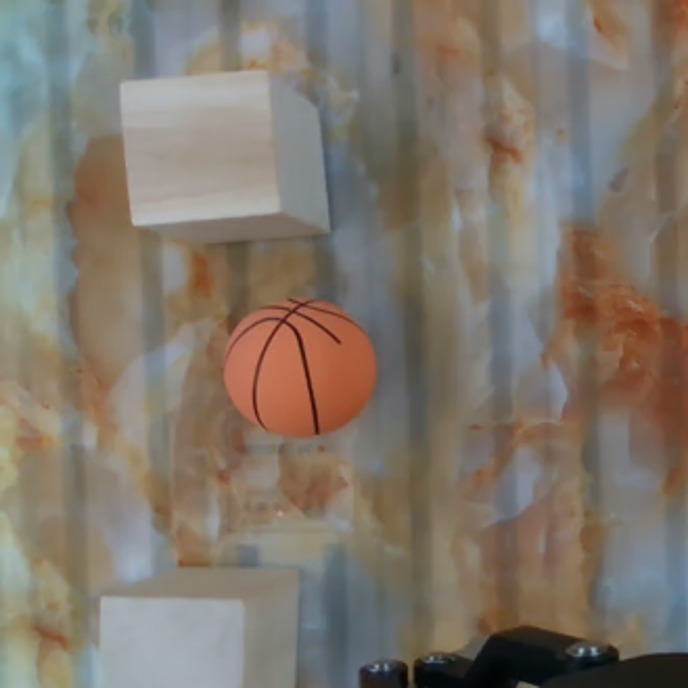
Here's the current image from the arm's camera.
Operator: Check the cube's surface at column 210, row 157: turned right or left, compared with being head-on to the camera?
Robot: left
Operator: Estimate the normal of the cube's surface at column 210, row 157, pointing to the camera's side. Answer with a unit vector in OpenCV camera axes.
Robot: x=-0.36, y=-0.02, z=-0.93
